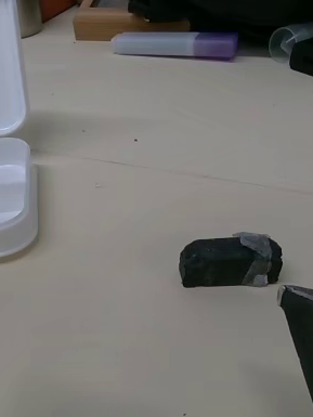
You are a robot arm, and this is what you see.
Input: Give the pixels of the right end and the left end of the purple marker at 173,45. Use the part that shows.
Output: 238,45 and 111,44
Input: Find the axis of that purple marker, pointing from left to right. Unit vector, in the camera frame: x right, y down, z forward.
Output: x=0.97, y=0.14, z=-0.20
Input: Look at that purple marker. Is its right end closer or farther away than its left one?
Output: closer
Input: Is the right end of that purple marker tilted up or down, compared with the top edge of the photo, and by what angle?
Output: 1° down
